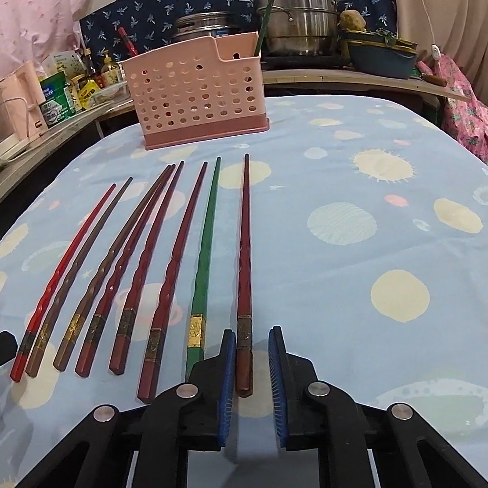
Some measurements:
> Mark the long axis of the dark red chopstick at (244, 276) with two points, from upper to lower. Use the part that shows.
(247, 154) and (244, 397)
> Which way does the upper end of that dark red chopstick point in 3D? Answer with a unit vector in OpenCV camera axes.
x=0.01, y=-0.66, z=0.75
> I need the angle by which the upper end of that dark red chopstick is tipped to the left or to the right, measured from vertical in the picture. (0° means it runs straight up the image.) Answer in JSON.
{"direction": "right", "degrees": 1}
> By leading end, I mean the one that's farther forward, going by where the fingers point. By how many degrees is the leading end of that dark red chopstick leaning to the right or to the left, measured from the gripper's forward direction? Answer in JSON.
{"direction": "left", "degrees": 1}
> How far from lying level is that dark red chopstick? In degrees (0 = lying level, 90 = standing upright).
0 degrees.
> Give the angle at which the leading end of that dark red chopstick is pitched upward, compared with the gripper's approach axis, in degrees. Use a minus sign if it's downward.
32
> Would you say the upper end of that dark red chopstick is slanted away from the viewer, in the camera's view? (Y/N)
Y
